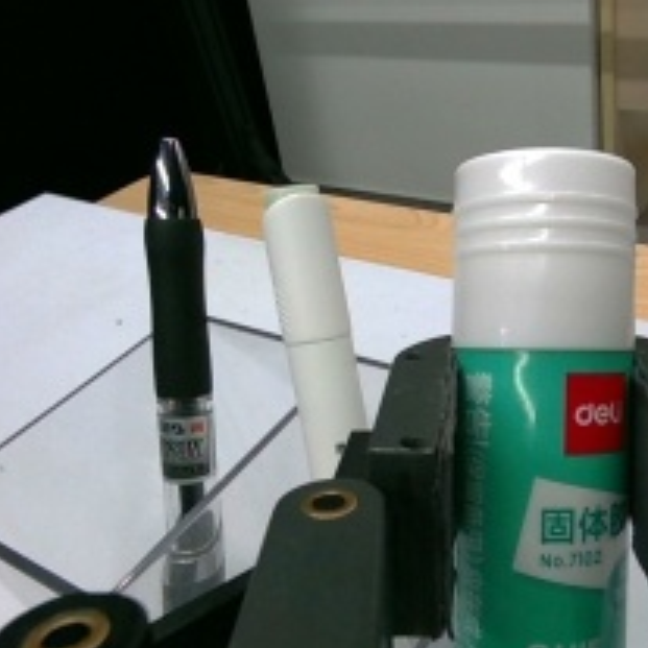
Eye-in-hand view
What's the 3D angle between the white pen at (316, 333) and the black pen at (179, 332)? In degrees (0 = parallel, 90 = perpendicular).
13 degrees
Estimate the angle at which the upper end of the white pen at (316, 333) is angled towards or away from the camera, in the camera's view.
towards by 1 degree
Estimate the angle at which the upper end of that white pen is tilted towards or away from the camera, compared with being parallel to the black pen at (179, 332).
away by 10 degrees
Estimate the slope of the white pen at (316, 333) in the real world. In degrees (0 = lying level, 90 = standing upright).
58 degrees
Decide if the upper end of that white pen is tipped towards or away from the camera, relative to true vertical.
away
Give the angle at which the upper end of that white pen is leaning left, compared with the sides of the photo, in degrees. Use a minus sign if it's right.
9
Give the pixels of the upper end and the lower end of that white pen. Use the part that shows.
(292, 187) and (340, 474)
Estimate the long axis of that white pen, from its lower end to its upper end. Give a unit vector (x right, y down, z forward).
x=-0.16, y=-0.99, z=-0.01
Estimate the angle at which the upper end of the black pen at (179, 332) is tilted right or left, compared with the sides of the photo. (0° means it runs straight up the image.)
left by 3 degrees
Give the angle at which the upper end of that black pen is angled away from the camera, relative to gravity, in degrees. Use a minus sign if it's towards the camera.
17
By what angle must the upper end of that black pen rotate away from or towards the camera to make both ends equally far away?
turn it away from the camera by 12 degrees
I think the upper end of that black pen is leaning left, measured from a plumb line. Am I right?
nope
